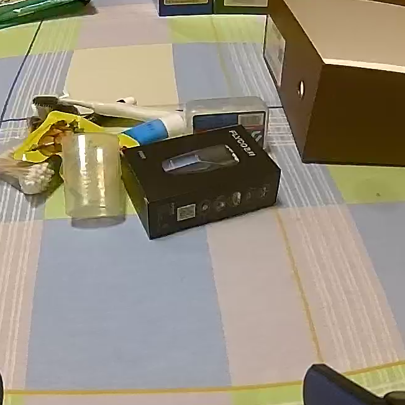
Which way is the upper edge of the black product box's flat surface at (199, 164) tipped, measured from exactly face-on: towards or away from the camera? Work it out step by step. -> Normal (right, down, forward): [0.06, -0.71, -0.70]
Result: Away
